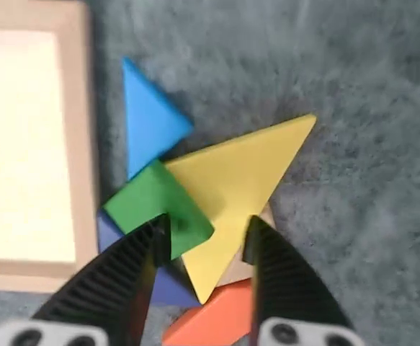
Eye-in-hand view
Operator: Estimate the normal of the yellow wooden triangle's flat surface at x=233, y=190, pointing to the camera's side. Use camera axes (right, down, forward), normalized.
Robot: [0.02, 0.35, -0.94]
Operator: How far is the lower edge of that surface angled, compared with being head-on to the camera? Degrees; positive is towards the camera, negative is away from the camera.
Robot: -24
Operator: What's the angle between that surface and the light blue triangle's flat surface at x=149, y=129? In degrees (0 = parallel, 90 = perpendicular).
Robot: 3 deg
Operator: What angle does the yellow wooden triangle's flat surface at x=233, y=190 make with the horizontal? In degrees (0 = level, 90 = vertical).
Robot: 1 deg
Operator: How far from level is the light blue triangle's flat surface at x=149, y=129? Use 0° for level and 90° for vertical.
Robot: 4 deg
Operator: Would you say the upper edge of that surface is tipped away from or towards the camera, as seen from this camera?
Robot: towards the camera
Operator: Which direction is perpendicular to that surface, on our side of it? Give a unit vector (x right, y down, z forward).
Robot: [-0.01, 0.39, -0.92]
